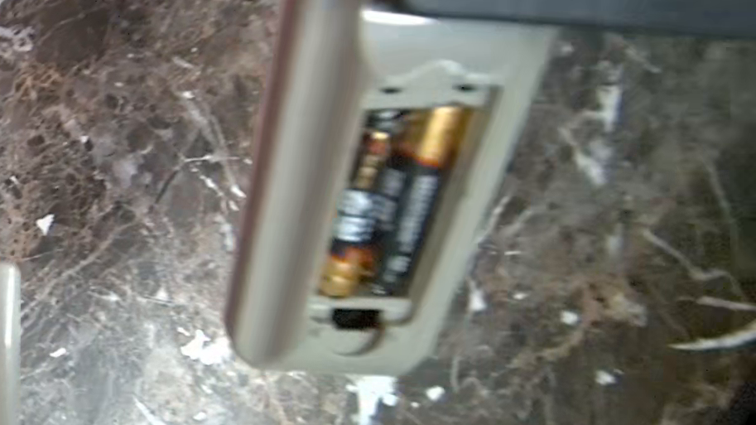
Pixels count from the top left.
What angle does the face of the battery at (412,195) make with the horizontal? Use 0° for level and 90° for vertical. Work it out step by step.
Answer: Normal (right, down, forward): x=0.45, y=0.45, z=-0.77
Up: x=0.62, y=-0.09, z=-0.78
Result: 33°
